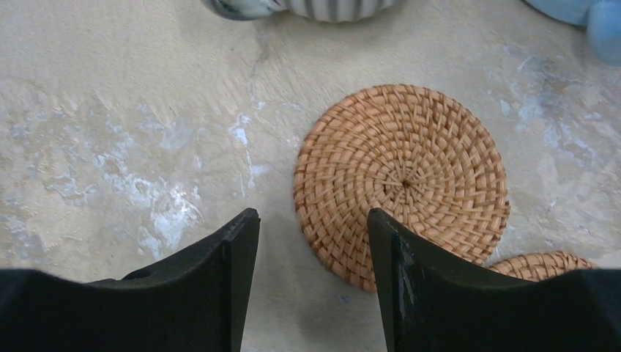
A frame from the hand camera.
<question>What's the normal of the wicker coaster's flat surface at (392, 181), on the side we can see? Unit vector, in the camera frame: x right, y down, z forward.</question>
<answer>(-0.04, -0.17, -0.98)</answer>
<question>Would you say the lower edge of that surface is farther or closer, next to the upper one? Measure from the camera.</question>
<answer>Closer.</answer>
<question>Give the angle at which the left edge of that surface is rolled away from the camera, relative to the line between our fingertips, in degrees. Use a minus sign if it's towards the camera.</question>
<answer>1</answer>
